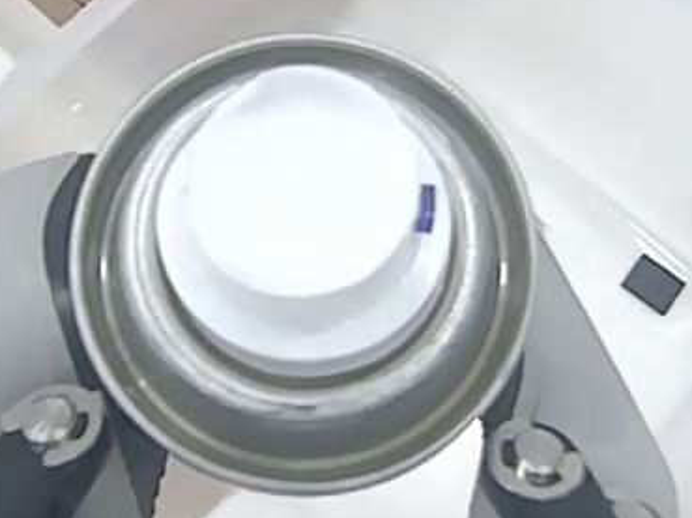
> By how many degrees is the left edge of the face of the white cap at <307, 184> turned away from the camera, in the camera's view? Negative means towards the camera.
-1
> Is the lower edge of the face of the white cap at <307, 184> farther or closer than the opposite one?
Closer
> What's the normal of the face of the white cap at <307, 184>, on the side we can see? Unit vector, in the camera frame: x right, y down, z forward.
(0.06, -0.17, -0.98)
